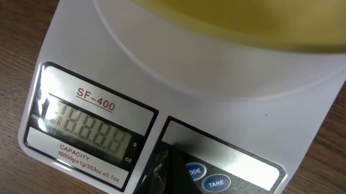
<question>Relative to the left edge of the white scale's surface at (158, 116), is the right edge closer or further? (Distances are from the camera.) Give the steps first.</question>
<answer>Normal (right, down, forward): x=-0.10, y=0.14, z=-0.98
Result: closer</answer>
